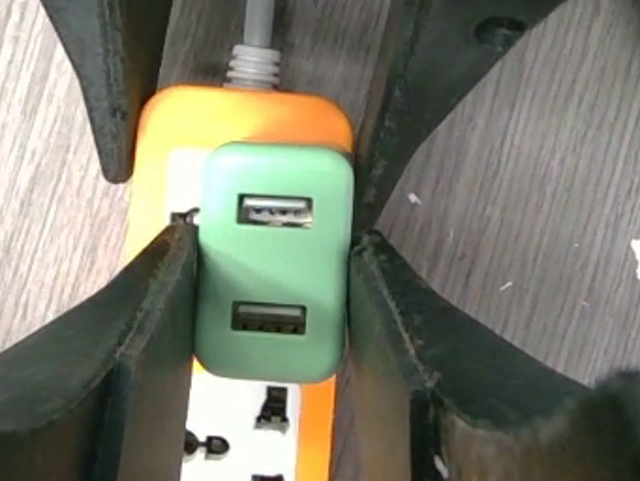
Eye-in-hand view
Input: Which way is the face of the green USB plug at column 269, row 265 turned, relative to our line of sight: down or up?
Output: down
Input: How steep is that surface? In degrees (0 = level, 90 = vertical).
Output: 3°
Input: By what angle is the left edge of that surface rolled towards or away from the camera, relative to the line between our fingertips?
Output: away by 2°
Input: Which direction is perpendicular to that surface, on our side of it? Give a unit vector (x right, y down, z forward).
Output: x=0.02, y=0.13, z=-0.99
